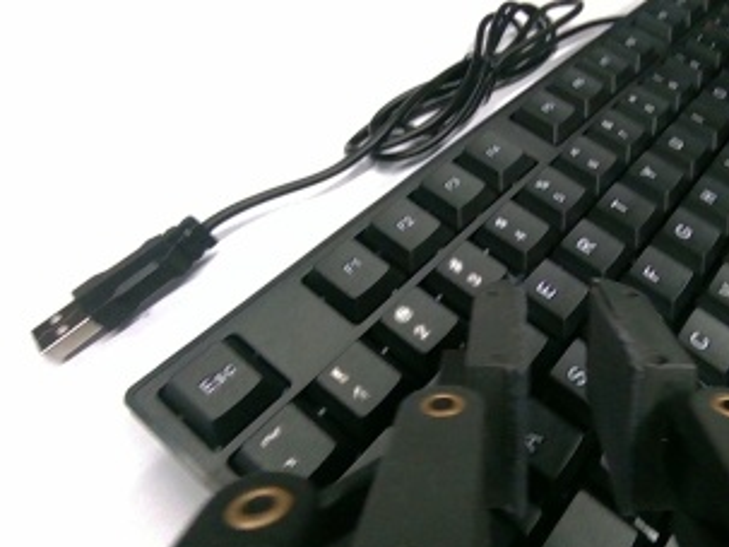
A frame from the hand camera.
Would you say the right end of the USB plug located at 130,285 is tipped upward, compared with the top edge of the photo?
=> yes
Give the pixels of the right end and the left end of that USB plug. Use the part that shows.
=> 205,227 and 42,353
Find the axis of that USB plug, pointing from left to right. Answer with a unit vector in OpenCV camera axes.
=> [0.69, -0.68, 0.26]
